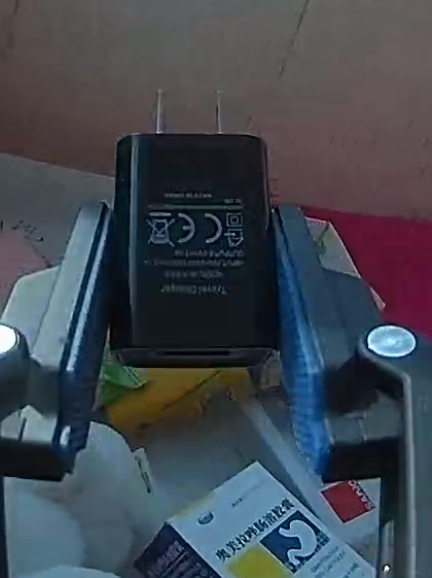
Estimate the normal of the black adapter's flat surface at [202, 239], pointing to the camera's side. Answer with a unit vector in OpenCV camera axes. x=0.11, y=-0.20, z=-0.97
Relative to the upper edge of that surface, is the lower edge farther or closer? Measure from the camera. closer
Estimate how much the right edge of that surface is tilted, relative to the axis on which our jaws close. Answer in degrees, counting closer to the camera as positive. -4
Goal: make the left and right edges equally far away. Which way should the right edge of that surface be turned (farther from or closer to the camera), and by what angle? turn it closer to the camera by 6 degrees
